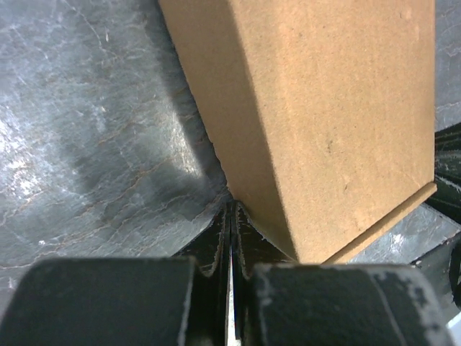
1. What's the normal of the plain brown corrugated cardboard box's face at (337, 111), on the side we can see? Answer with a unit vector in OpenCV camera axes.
[0.45, 0.23, -0.86]
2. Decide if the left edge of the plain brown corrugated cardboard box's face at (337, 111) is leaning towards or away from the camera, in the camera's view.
towards
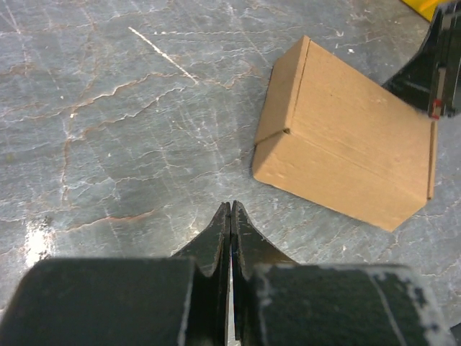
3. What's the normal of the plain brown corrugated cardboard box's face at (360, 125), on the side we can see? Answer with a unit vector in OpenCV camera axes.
[0.41, -0.18, -0.89]
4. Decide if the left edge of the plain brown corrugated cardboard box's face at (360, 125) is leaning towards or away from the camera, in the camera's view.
towards
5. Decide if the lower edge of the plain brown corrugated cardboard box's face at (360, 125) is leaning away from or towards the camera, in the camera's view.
towards
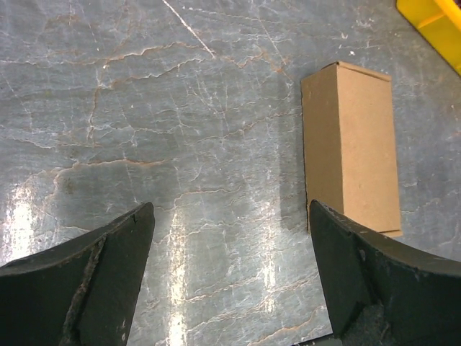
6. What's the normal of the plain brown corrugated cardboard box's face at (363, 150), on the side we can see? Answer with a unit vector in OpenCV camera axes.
[0.46, -0.07, -0.88]
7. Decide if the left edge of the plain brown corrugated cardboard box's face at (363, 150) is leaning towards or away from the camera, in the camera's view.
towards
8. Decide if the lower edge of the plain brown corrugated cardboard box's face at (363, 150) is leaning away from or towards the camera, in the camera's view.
towards
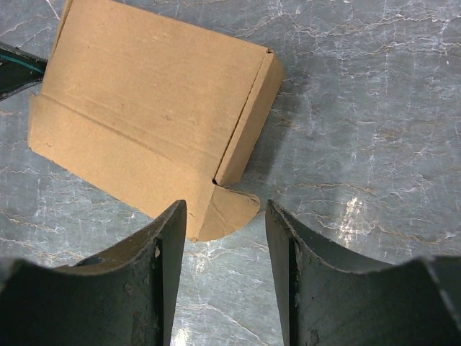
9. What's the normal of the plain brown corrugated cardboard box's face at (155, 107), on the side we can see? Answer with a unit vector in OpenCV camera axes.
[-0.31, 0.00, -0.95]
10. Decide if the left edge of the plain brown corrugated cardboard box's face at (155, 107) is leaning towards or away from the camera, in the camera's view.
away
